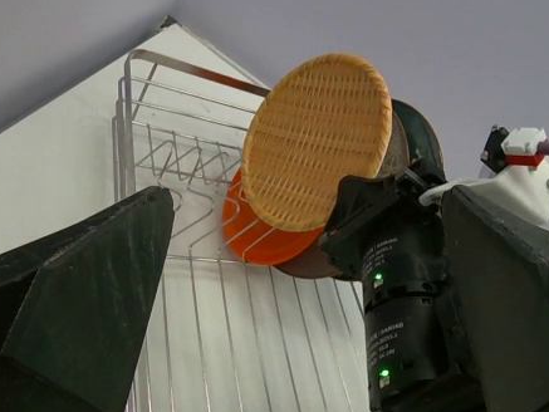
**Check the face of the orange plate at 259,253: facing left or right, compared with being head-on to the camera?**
left

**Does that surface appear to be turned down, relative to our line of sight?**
no

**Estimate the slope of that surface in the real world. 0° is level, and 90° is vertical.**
66°

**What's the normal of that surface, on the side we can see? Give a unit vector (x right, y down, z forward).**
(-0.56, -0.37, -0.74)

